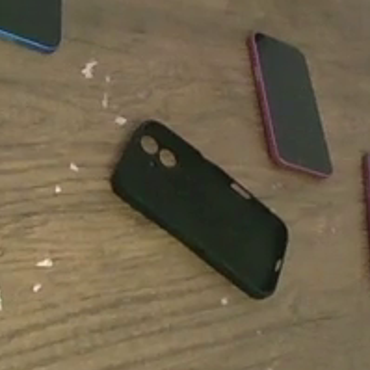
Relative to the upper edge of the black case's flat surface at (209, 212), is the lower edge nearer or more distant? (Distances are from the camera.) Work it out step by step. Normal (right, down, forward): (0.58, -0.42, -0.70)
Result: Nearer.
